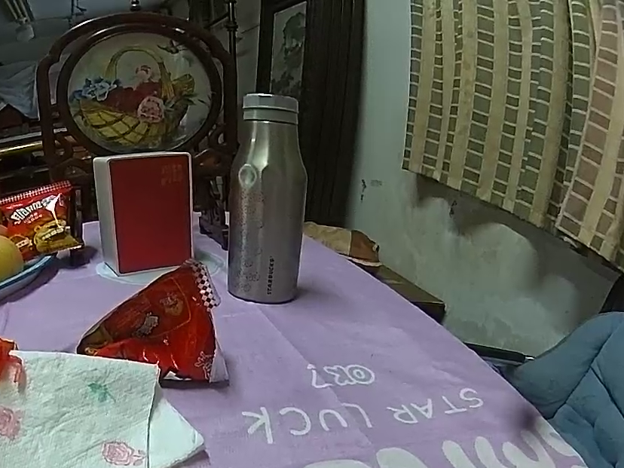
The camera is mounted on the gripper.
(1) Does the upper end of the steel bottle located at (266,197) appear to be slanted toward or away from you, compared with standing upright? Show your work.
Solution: Ends: upper (268,93); lower (260,303)
Axis, lower to upper (right, down, forward): x=0.11, y=-0.99, z=-0.06
Up: x=0.11, y=-0.97, z=-0.21
Result: away
